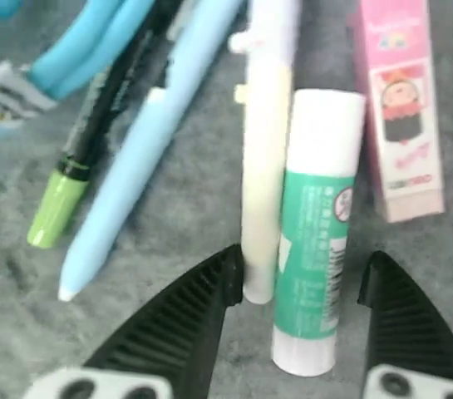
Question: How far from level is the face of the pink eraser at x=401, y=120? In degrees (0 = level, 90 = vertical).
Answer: 1 degree

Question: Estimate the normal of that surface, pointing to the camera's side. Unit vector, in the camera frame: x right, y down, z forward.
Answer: (-0.18, 0.19, -0.97)

